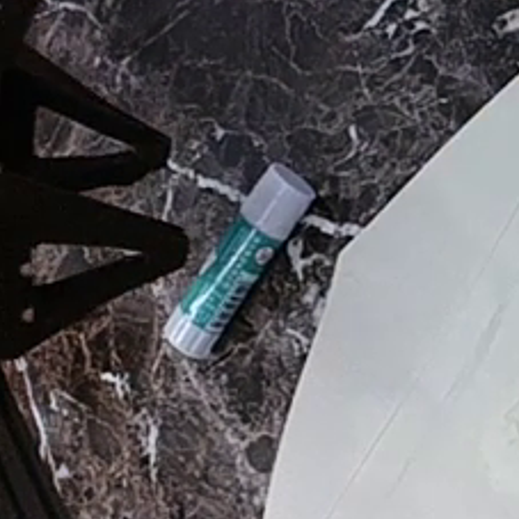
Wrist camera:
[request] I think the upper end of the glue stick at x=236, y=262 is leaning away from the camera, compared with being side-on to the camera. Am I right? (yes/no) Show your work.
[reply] Ends: upper x=294, y=174; lower x=181, y=353
Axis, lower to upper (right, down, forward): x=0.53, y=-0.79, z=-0.31
Result: No
